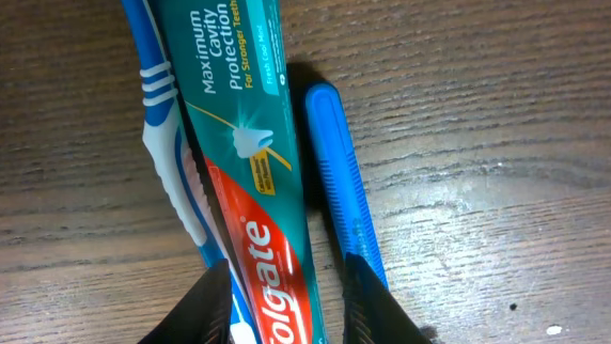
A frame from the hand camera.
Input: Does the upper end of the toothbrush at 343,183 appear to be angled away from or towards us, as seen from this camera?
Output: Towards
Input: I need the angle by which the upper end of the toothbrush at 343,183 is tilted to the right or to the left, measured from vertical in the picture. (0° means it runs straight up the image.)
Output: Left by 16°
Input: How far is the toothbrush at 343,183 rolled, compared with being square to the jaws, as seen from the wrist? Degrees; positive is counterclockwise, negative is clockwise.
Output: 18
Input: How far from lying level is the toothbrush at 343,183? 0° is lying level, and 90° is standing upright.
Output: 3°
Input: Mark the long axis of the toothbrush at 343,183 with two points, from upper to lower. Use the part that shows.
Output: 315,85 and 373,290
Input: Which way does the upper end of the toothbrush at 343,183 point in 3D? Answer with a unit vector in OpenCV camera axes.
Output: (-0.28, -0.90, -0.33)
